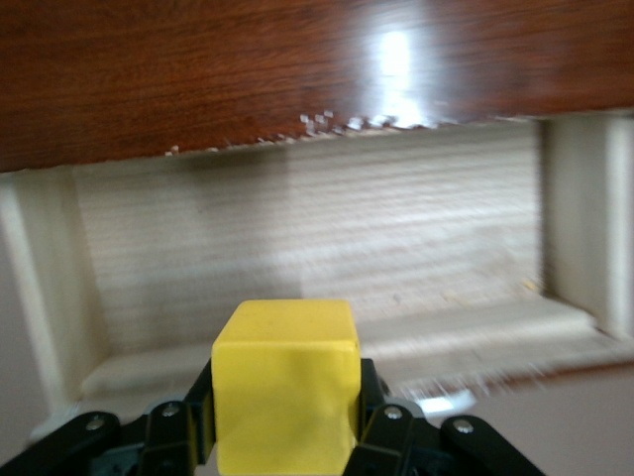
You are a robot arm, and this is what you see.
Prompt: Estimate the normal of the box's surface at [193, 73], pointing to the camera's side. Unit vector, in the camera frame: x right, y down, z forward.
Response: [0.04, 0.13, -0.99]

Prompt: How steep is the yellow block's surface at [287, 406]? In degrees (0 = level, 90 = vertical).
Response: 4 degrees

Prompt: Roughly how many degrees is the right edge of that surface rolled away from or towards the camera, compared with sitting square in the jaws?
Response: towards the camera by 1 degree

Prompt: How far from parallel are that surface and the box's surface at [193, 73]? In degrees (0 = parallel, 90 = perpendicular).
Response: 4 degrees

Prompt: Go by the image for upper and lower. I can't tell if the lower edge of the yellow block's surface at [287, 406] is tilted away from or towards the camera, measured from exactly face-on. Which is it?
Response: away from the camera

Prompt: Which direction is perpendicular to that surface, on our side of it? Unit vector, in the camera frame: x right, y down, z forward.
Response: [-0.01, 0.08, -1.00]

